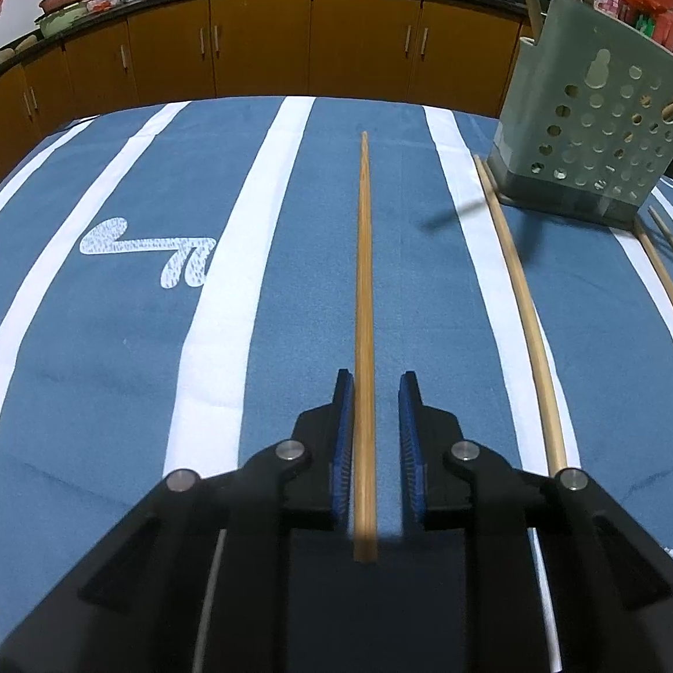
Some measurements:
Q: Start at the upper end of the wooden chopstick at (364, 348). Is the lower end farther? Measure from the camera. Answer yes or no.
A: no
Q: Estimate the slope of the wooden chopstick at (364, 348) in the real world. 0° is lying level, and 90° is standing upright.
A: 1 deg
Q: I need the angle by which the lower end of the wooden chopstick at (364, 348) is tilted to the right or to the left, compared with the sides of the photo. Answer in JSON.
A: {"direction": "none", "degrees": 0}
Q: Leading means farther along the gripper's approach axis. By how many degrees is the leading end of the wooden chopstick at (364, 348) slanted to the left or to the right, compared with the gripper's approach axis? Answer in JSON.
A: {"direction": "left", "degrees": 1}
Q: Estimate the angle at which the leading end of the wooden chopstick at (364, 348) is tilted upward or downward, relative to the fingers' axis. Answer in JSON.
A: {"direction": "up", "degrees": 36}
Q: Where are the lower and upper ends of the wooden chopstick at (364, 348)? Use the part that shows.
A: (365, 562) and (365, 132)
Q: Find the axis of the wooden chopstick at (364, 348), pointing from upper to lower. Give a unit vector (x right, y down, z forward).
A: [-0.05, 0.84, -0.54]
